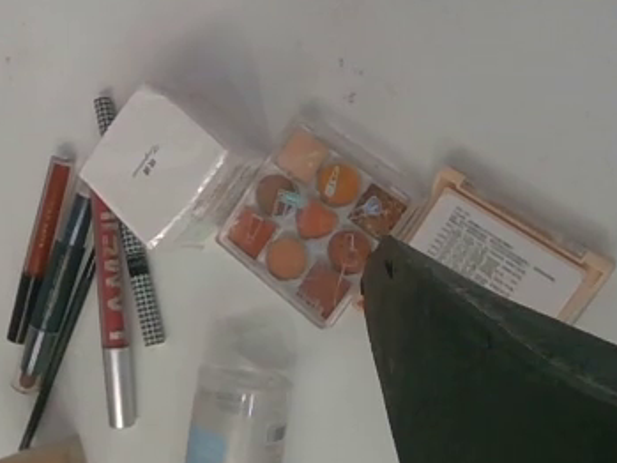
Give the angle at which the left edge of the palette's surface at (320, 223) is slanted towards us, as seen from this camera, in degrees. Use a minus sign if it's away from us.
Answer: -19
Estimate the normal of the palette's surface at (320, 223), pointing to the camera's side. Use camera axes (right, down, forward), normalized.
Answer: x=-0.35, y=-0.01, z=-0.94
